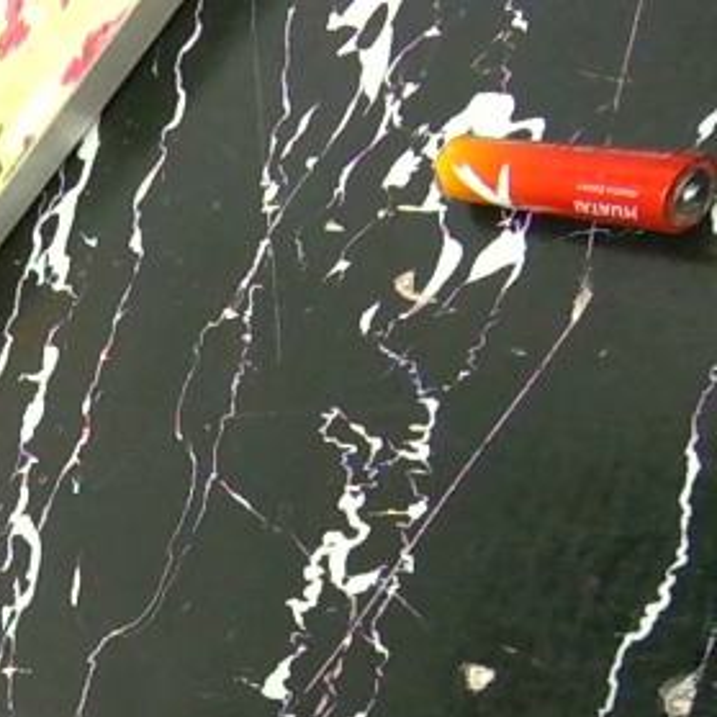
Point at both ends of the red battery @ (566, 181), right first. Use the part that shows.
(715, 196) and (434, 165)
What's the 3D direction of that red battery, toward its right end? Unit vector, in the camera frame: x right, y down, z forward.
x=0.67, y=0.28, z=-0.69
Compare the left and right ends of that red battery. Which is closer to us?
The right end
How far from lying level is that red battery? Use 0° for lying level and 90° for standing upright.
1 deg
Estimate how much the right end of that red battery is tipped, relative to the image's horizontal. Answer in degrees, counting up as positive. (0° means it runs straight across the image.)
-6
